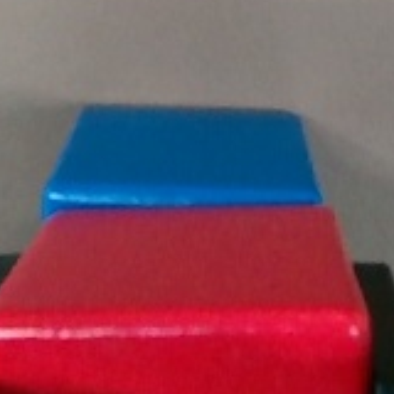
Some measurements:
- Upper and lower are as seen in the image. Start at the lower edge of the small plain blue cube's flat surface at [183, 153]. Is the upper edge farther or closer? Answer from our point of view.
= Farther
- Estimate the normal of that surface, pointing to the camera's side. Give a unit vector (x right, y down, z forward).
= [0.02, -0.90, -0.43]
